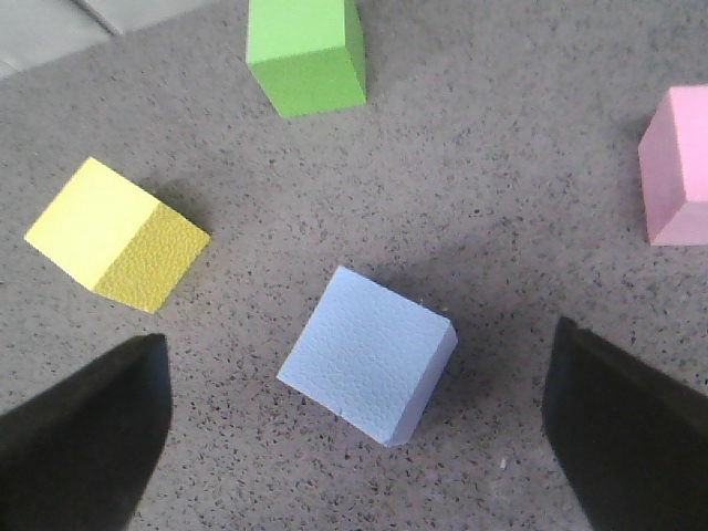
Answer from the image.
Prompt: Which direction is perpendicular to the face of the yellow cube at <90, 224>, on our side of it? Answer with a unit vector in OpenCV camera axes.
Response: [-0.23, -0.30, -0.93]

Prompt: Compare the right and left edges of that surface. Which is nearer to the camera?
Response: The right edge.

